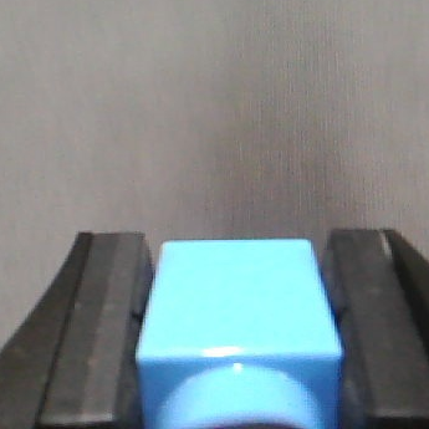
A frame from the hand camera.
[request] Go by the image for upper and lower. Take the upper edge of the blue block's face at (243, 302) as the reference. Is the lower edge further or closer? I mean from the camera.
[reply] Closer
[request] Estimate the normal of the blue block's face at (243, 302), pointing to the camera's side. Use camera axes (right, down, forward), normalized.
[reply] [-0.02, -0.86, -0.52]
